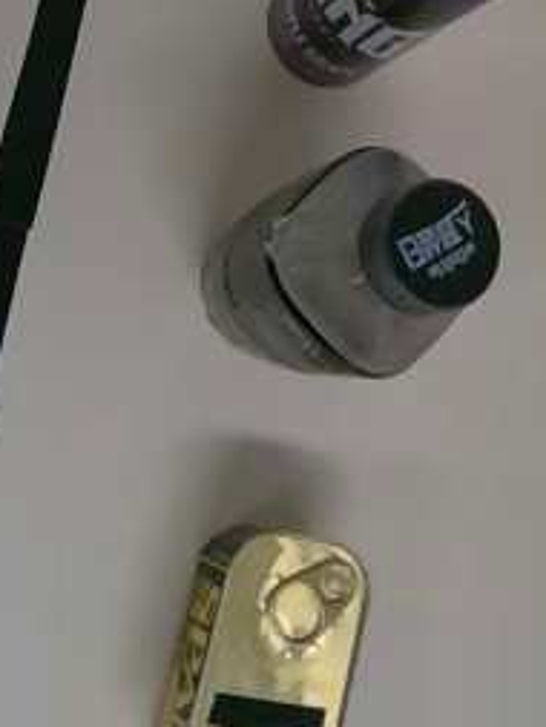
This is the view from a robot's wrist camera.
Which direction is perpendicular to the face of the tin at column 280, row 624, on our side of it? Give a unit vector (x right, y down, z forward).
x=0.28, y=0.02, z=-0.96
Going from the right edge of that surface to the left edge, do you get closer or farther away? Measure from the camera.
closer
